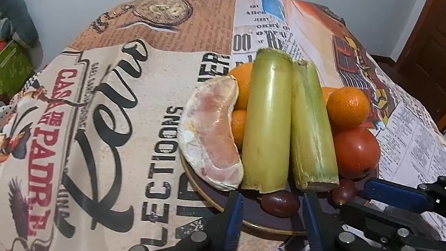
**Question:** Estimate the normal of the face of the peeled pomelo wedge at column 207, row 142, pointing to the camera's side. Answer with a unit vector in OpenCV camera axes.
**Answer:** [-0.05, -0.62, -0.79]

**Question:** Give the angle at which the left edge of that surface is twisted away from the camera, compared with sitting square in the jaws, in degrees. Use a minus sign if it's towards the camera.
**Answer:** -8

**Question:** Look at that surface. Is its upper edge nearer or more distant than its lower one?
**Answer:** more distant

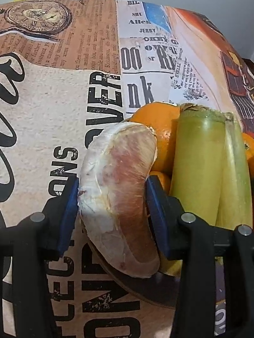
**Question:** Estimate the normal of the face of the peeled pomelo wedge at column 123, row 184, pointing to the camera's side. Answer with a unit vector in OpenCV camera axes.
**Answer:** [0.44, -0.26, -0.86]

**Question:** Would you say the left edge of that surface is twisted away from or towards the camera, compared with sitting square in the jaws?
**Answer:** towards

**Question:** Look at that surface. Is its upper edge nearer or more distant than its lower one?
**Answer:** more distant

